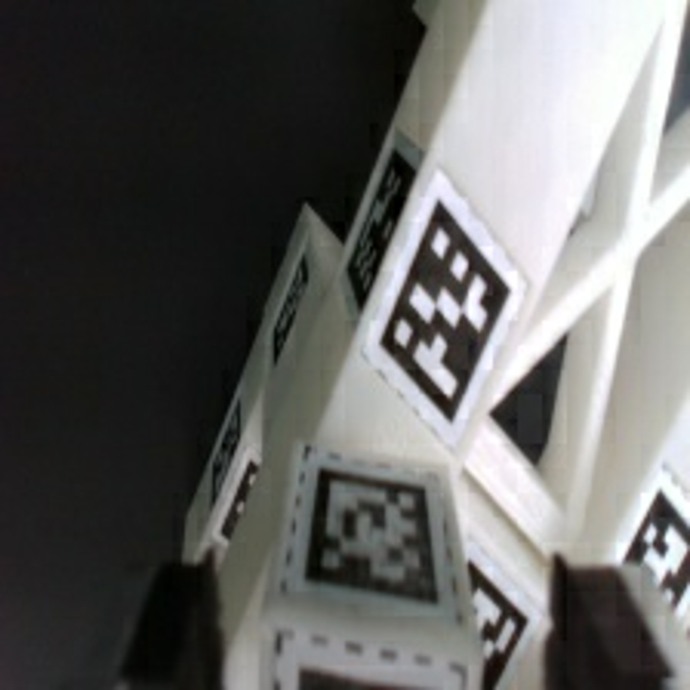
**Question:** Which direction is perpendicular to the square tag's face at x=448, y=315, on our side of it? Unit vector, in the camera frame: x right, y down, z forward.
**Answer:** x=0.14, y=0.35, z=-0.93

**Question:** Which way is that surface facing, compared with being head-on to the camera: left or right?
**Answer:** right

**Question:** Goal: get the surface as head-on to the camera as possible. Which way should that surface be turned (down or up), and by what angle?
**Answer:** turn it 20° up

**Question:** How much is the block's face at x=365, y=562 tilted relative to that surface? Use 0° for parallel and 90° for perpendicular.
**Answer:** 90°

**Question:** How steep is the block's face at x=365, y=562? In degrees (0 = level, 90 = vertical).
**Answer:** 89°

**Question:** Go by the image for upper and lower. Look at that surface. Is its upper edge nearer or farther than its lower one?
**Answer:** farther

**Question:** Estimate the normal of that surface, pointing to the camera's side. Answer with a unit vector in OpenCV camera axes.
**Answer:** x=0.06, y=-0.94, z=-0.33

